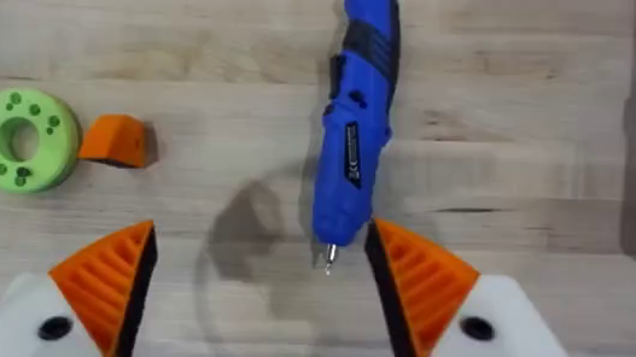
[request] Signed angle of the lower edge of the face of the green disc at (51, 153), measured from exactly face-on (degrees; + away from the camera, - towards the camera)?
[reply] -8
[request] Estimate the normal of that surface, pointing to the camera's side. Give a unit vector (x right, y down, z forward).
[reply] x=0.10, y=-0.07, z=-0.99
